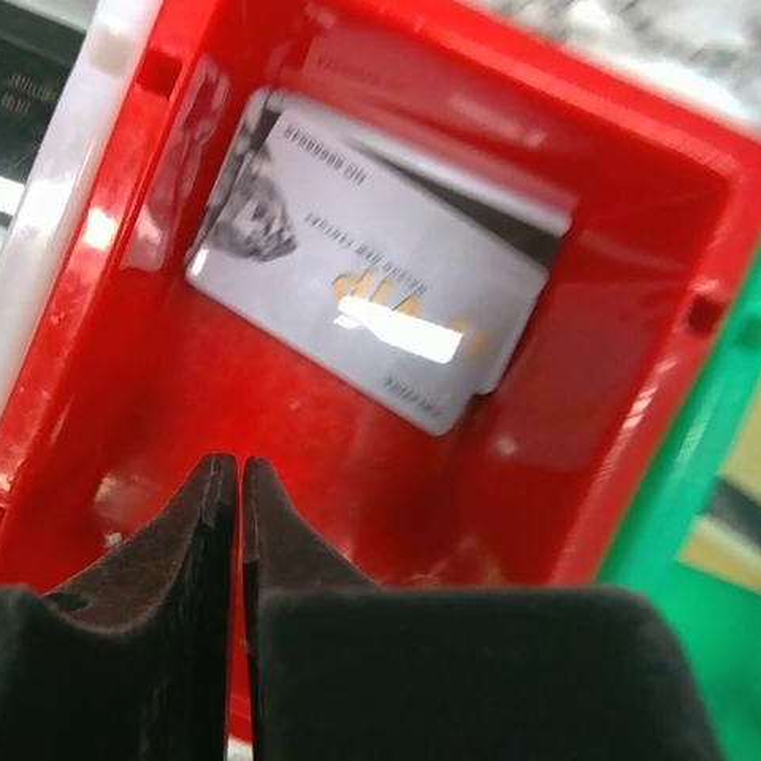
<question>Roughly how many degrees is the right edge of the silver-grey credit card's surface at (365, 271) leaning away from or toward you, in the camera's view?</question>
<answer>away by 9°</answer>
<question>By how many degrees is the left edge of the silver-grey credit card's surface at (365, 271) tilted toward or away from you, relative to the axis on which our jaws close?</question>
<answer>toward by 1°</answer>
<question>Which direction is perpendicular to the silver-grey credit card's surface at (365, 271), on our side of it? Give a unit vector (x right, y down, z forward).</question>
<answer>x=0.17, y=0.14, z=-0.97</answer>
